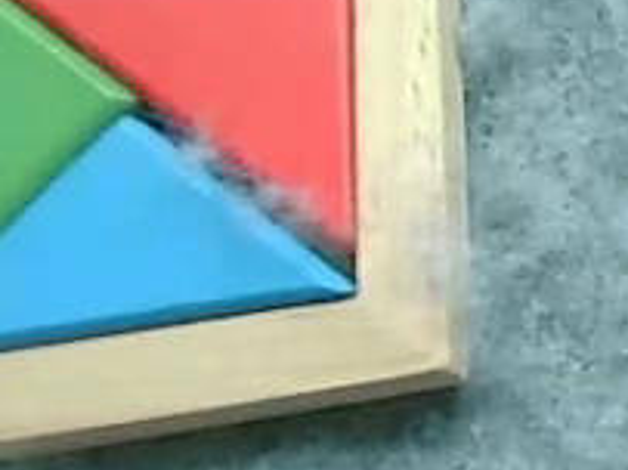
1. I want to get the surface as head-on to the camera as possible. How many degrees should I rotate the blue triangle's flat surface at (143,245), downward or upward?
Turn it 19° down
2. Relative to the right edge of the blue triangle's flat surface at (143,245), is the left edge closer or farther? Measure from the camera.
Farther
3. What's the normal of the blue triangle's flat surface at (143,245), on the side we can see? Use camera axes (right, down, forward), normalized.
(-0.36, -0.29, -0.89)
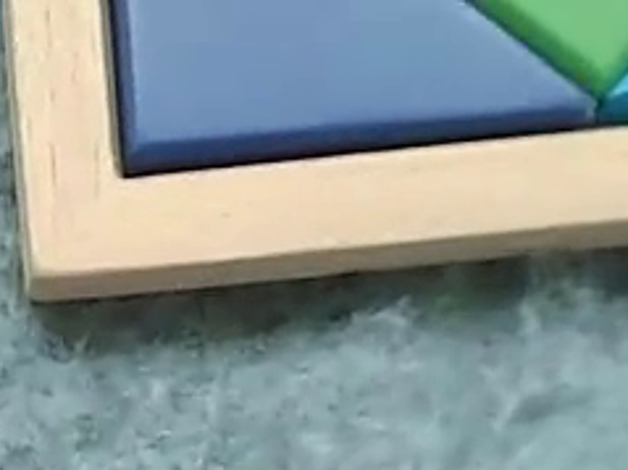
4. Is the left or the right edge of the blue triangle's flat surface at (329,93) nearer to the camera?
Left
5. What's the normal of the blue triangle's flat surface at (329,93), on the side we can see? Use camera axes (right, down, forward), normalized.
(0.25, -0.31, -0.92)
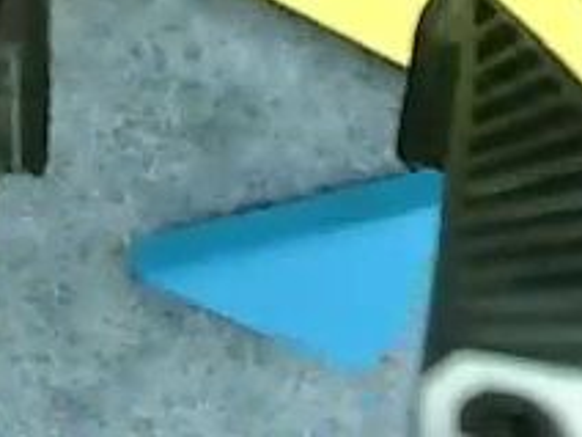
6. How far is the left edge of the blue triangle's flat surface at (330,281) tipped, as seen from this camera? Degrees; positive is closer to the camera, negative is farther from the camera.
5
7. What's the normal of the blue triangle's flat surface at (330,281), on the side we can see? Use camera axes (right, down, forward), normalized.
(0.04, 0.66, -0.75)
